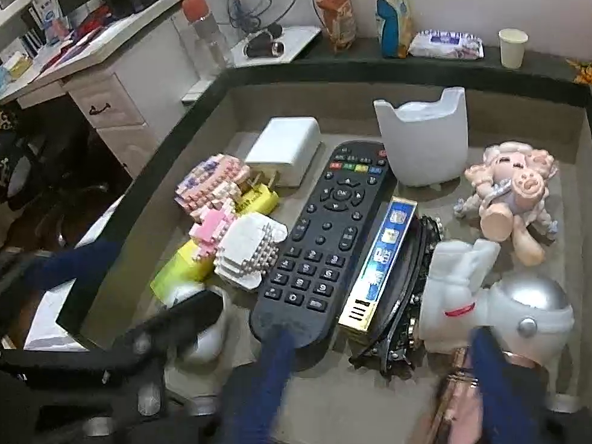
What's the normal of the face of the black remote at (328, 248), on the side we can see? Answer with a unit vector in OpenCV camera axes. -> (-0.30, -0.63, -0.72)
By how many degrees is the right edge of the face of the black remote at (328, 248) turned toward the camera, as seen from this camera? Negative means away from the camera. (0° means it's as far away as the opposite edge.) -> 17
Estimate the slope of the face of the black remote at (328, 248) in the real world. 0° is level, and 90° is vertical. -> 3 deg
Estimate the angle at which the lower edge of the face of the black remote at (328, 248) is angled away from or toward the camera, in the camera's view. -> 36 deg toward the camera
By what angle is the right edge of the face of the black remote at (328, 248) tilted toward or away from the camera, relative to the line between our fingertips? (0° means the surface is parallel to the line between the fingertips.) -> 8 deg toward the camera
